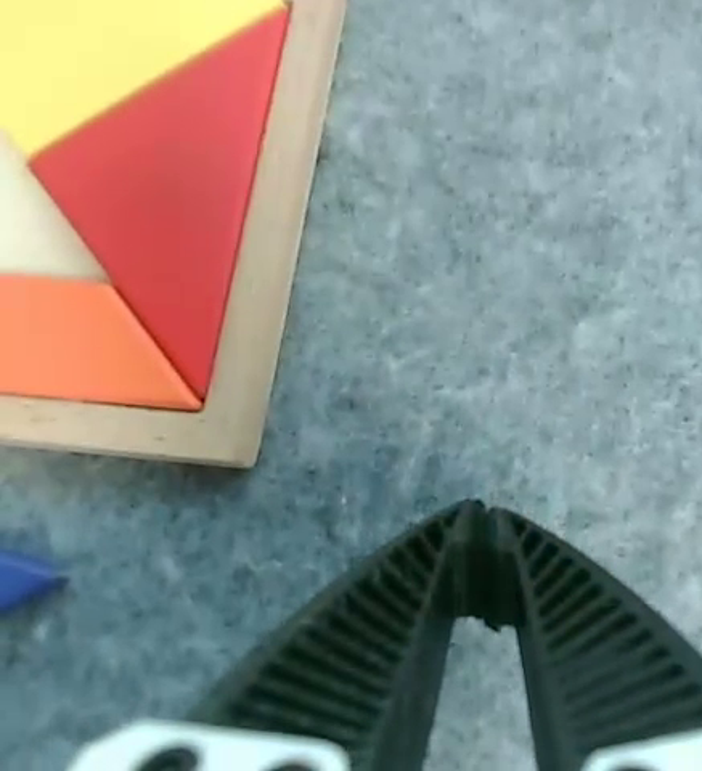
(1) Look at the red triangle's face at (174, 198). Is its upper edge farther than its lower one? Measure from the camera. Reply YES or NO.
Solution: YES
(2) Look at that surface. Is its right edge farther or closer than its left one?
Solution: closer
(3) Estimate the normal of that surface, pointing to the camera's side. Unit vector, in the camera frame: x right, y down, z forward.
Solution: (-0.18, -0.27, -0.95)
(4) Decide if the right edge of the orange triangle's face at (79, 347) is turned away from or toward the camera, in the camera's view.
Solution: toward the camera
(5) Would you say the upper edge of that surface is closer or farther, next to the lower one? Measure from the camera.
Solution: farther
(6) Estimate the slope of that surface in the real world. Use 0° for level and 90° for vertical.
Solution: 1°
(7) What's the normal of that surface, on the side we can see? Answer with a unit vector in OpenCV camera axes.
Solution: (-0.20, -0.26, -0.95)
